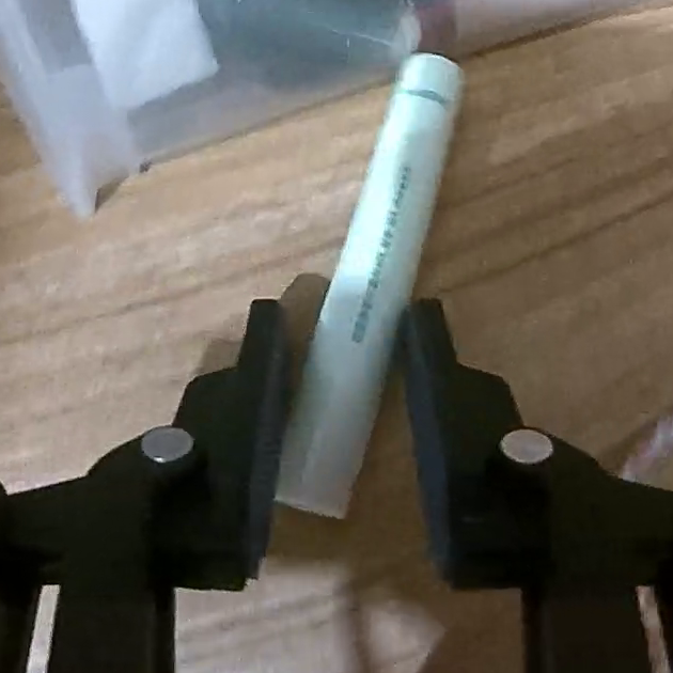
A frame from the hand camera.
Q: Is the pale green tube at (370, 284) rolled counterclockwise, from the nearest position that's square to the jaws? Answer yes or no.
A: No
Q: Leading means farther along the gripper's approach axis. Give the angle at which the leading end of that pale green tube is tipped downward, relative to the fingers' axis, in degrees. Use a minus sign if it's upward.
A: -43
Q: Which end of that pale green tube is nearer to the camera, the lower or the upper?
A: Lower
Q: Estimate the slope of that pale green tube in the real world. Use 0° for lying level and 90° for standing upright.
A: 4 deg
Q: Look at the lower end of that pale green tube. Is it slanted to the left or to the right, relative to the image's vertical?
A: Left
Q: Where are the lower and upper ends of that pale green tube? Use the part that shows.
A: (299, 509) and (437, 56)
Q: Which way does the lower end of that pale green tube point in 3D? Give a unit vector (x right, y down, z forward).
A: x=-0.29, y=0.92, z=-0.26
